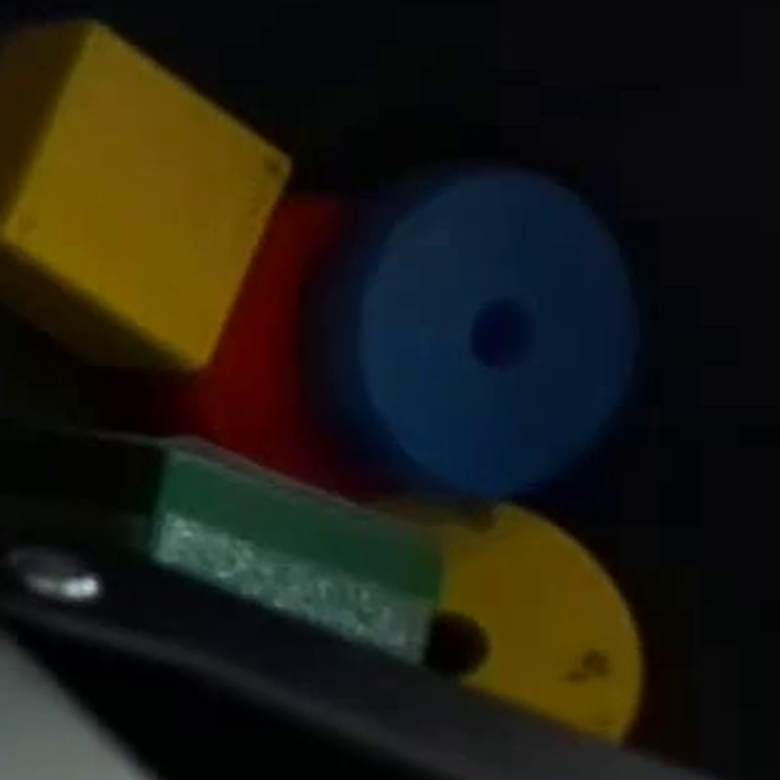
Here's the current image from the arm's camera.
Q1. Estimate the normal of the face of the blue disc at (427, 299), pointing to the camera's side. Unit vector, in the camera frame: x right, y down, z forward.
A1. (0.69, 0.08, -0.72)

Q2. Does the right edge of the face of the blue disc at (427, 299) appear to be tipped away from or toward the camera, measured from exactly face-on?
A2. Away.

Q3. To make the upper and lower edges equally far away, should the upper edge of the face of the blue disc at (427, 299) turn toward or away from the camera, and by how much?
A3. Turn it 4 degrees away from the camera.

